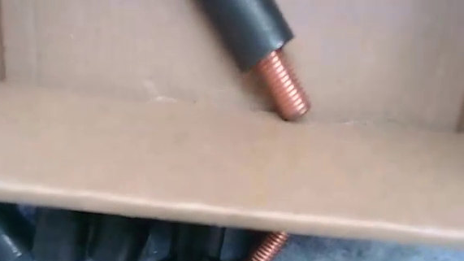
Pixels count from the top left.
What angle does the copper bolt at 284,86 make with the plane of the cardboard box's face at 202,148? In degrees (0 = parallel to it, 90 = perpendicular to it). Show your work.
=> Ends: upper 268,54; lower 300,117
Axis, lower to upper (right, down, forward): [-0.51, -0.82, -0.27]
Other normal: [0.11, -0.89, -0.44]
Result: 52 degrees
